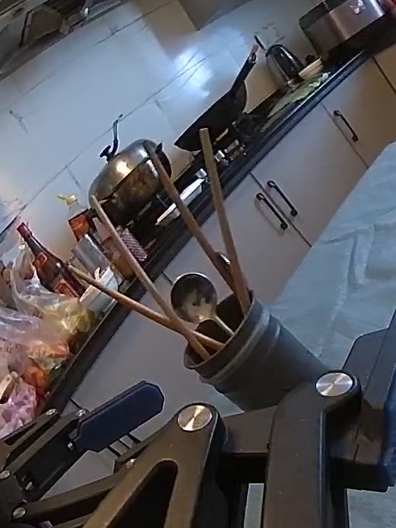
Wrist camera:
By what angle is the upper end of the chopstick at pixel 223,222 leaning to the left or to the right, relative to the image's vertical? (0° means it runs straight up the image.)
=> 13° left
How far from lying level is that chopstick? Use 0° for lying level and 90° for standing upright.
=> 62°
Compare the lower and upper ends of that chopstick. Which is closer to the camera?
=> upper
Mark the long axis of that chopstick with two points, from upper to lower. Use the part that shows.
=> 204,128 and 249,315
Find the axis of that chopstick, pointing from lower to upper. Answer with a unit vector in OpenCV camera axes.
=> x=-0.26, y=-0.94, z=-0.23
